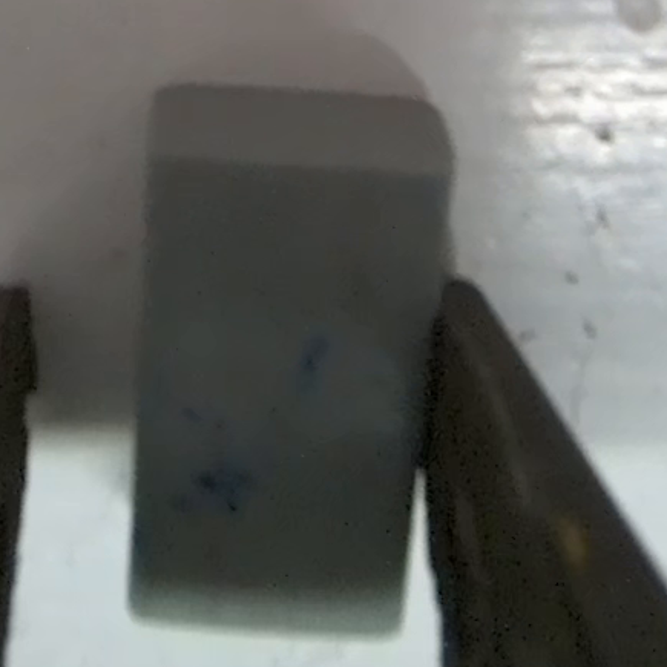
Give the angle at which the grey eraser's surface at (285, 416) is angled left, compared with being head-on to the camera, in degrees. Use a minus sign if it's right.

-1

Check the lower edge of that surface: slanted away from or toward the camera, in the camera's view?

Away from the camera.

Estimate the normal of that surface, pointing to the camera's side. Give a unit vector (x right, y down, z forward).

x=0.06, y=0.54, z=-0.84

